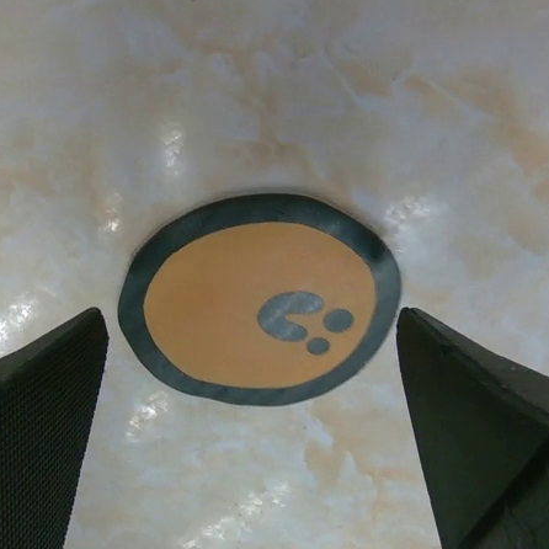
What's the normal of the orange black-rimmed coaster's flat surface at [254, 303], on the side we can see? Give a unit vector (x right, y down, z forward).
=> (0.03, 0.53, -0.85)
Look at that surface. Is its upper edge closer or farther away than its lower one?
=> Closer
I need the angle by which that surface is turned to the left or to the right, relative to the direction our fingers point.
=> 0°
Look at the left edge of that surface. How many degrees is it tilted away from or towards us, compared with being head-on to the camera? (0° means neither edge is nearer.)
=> 0°
